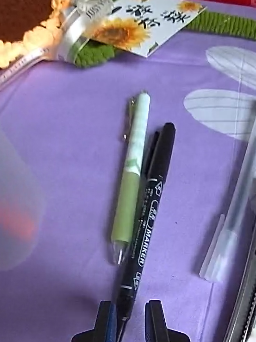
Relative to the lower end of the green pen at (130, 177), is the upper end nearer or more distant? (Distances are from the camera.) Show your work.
Ends: upper (144, 91); lower (117, 264)
Axis, lower to upper (right, down, forward): [0.13, -0.82, 0.56]
Result: More distant.
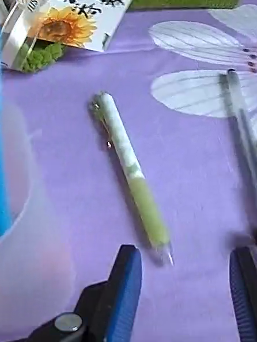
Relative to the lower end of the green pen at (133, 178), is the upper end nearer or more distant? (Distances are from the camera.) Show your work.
Ends: upper (100, 92); lower (169, 263)
Axis, lower to upper (right, down, forward): [-0.31, -0.78, 0.53]
Result: More distant.
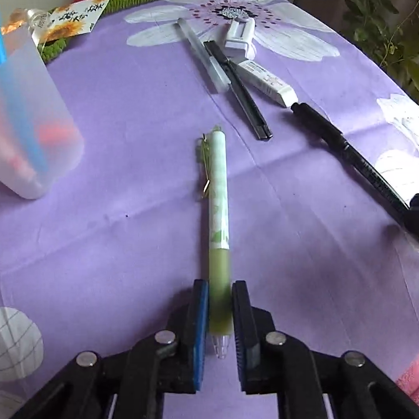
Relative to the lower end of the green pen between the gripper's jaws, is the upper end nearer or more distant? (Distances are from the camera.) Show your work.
Ends: upper (216, 126); lower (221, 358)
Axis, lower to upper (right, down, forward): [-0.01, -0.91, 0.43]
Result: More distant.
